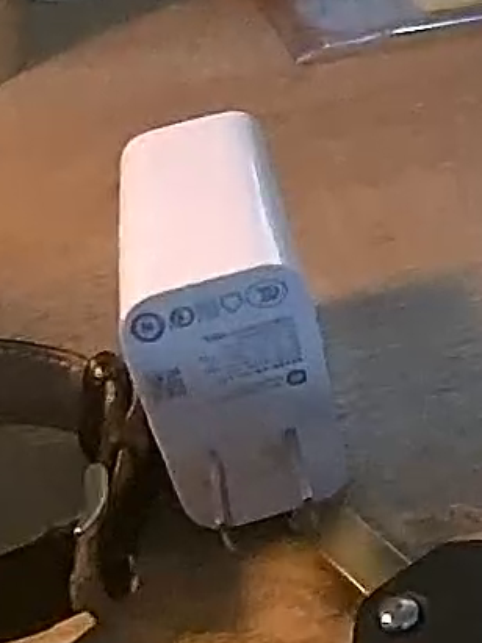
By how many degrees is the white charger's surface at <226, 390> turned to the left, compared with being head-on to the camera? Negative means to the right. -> -7
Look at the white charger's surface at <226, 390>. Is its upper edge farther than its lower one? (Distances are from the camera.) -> No.
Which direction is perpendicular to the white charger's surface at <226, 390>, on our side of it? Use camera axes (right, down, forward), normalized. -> [0.10, 0.53, -0.84]
